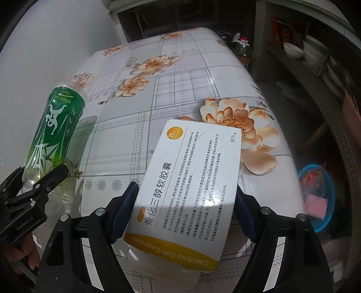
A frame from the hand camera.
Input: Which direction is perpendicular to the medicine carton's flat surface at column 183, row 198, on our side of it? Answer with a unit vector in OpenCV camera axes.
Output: [-0.05, -0.60, -0.80]
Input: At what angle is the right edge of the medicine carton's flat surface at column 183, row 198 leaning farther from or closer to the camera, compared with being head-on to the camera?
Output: Closer to the camera by 2 degrees.
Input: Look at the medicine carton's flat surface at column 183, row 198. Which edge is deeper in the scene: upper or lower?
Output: The upper edge.
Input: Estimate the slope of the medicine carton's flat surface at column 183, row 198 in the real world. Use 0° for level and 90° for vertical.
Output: 9 degrees.
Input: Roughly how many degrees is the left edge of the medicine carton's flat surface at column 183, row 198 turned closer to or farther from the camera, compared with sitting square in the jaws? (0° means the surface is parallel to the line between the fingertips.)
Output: Farther from the camera by 1 degree.
